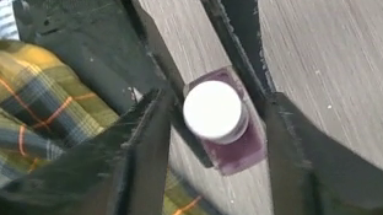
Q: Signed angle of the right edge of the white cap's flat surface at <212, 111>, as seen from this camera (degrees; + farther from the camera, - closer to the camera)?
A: -5
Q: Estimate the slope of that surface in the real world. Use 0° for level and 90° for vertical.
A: 4°.
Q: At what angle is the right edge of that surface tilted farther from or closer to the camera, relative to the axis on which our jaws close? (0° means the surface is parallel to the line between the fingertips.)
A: Closer by 4°.
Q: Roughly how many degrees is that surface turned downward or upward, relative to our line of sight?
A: Up by 4°.
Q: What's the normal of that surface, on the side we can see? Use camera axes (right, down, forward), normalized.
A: (-0.14, -0.08, -0.99)
